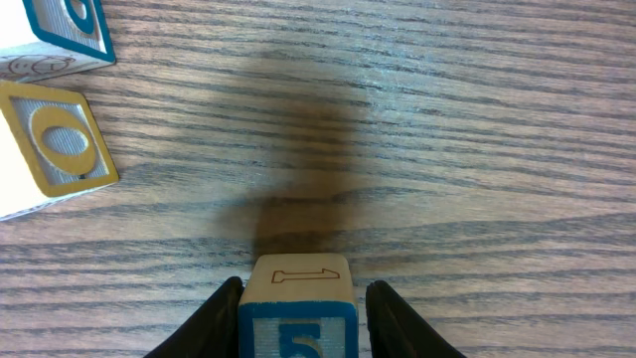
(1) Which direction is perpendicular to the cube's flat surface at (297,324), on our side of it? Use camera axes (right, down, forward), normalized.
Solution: (-0.01, 0.08, -1.00)
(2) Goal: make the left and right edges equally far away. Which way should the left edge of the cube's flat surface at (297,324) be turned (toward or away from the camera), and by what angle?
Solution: turn it toward the camera by 5 deg
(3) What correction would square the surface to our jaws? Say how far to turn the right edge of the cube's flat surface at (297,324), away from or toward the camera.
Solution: turn it away from the camera by 1 deg
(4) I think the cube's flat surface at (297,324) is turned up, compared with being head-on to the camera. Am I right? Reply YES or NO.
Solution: NO
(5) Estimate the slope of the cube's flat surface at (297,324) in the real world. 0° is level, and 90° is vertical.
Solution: 4 deg
